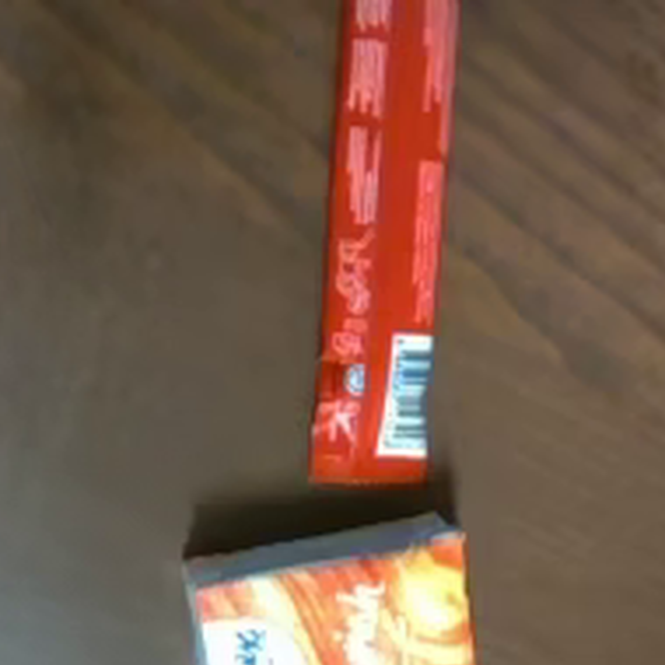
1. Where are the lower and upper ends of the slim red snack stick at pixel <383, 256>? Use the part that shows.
<370, 483> and <399, 1>
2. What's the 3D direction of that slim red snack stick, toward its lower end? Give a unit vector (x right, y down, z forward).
x=-0.04, y=1.00, z=0.01
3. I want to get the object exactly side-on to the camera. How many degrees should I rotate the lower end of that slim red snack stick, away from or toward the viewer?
Turn it 3° away from the viewer.
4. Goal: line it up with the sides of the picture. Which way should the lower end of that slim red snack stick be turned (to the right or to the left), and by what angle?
Turn it 3° right.
